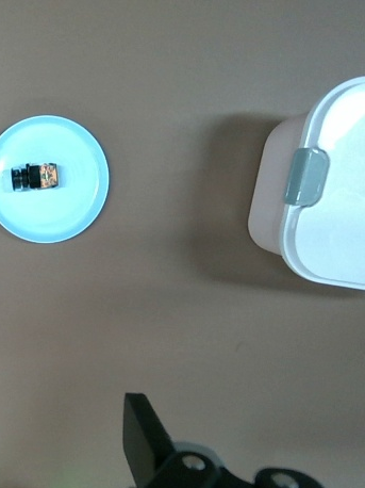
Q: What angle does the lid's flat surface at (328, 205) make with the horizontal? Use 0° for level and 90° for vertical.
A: 1°.
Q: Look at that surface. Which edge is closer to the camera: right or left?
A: The left edge.
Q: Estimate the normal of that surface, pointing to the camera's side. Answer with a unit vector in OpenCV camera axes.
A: (0.35, 0.14, -0.92)
